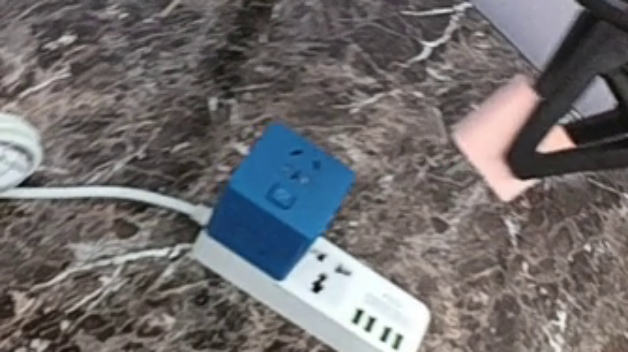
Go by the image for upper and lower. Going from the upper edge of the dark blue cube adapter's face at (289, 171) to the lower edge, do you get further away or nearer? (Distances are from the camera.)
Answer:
nearer
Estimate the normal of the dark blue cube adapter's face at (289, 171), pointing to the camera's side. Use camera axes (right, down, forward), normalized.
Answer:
[0.35, -0.53, -0.77]
